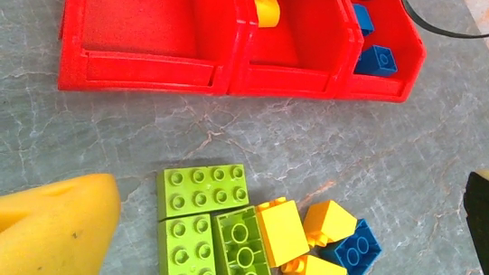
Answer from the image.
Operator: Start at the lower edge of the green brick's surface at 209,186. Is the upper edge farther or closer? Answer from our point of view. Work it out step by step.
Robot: Normal (right, down, forward): x=0.46, y=-0.31, z=-0.83
Result: farther
